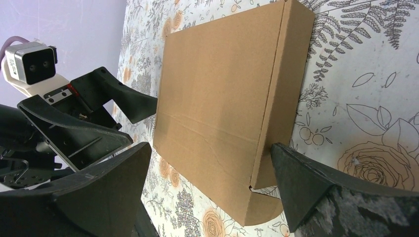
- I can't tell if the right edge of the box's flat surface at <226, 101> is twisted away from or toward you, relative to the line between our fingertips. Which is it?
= toward
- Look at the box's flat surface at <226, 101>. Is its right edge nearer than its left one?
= yes
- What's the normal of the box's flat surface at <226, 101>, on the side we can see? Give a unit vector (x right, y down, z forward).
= (-0.81, -0.07, -0.58)
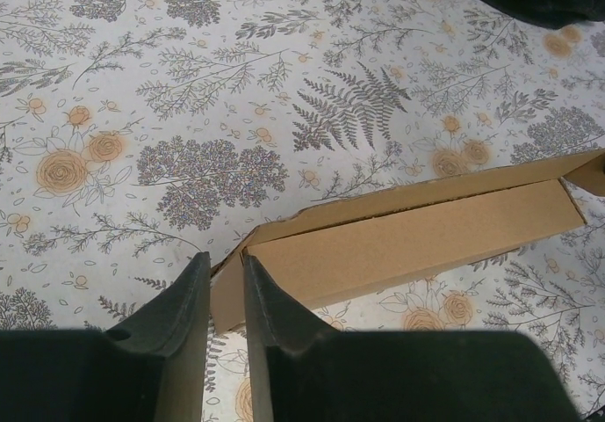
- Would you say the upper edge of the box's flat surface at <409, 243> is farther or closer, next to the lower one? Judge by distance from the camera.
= farther
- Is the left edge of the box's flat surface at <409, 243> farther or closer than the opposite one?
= closer
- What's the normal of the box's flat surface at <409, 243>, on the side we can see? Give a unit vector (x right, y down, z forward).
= (0.37, -0.23, -0.90)
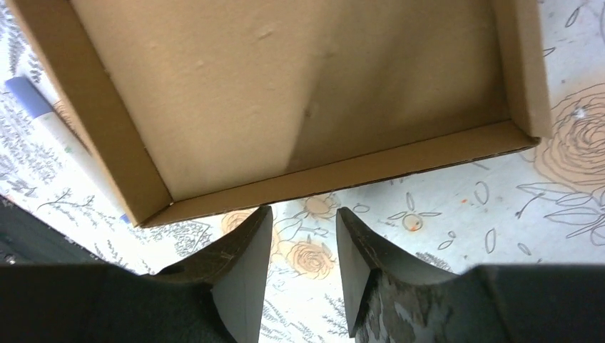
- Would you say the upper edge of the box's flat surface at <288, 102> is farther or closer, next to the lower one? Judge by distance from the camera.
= closer
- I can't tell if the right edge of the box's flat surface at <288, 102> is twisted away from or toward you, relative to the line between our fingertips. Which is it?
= toward
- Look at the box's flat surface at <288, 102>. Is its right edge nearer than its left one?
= yes
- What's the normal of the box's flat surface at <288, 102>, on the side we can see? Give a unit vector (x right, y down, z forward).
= (-0.36, 0.36, -0.86)
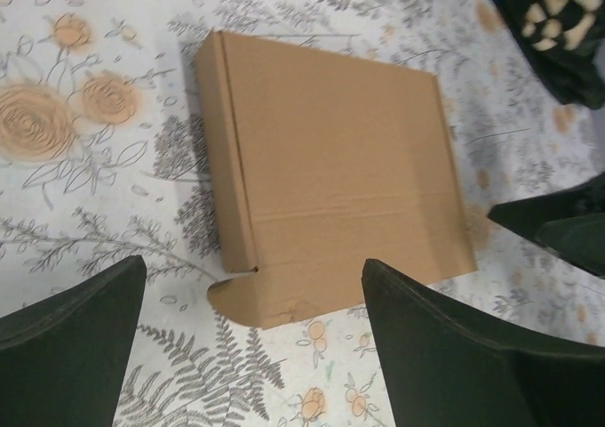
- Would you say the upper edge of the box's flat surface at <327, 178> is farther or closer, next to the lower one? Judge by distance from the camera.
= farther
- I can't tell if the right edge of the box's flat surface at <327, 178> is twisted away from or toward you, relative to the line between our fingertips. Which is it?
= away
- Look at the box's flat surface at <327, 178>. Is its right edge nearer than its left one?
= no
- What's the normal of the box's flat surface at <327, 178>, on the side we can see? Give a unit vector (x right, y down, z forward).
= (0.60, -0.18, -0.78)
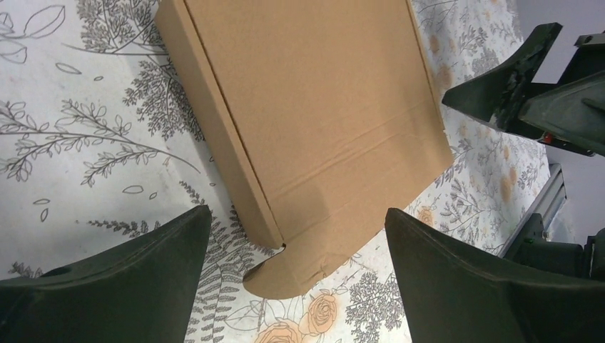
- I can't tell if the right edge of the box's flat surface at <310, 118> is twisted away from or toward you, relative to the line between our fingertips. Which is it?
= away
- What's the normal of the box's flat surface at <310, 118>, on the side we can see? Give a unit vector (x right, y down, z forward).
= (0.61, -0.09, -0.78)
